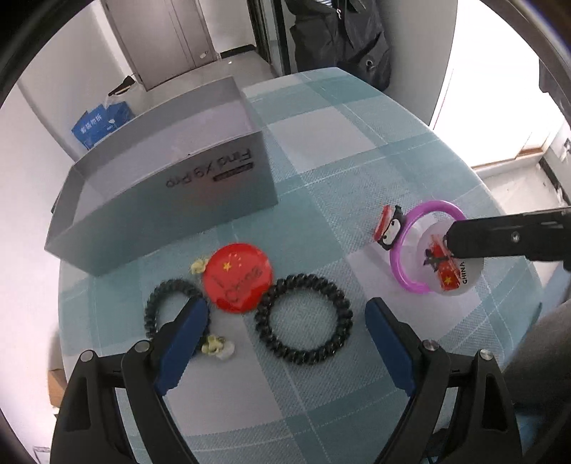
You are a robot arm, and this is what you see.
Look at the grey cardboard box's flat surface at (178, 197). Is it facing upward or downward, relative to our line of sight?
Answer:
Downward
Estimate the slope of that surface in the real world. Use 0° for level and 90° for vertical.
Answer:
90°
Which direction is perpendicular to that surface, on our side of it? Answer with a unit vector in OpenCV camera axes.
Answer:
[0.31, 0.83, -0.47]
